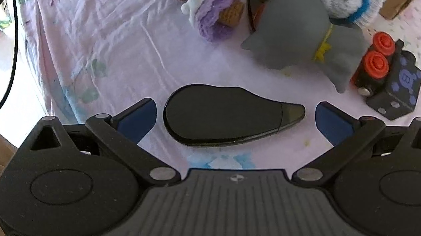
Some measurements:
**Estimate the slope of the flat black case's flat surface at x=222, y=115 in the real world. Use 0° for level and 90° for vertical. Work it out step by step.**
Normal (right, down, forward): (-0.13, -0.36, -0.92)
Up: (-0.08, -0.25, -0.96)
Result: 7 degrees.

